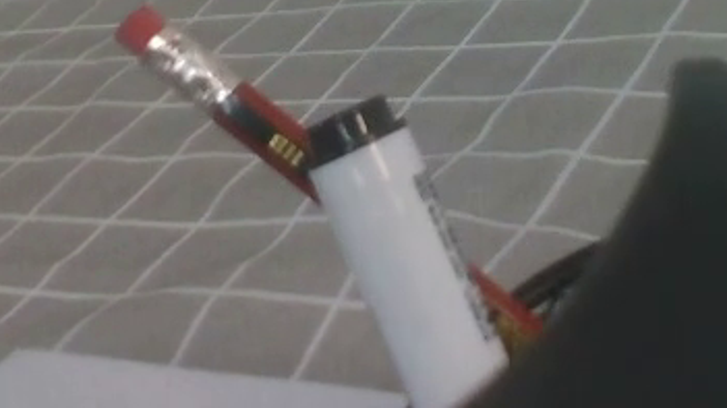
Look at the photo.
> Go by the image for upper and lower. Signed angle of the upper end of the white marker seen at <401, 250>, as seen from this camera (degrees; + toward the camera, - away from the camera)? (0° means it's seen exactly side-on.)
3
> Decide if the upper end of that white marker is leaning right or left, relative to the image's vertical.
Left.
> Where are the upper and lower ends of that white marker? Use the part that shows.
<343, 110> and <462, 398>
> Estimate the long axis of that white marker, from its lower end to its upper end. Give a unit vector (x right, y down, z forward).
(-0.40, -0.92, 0.00)
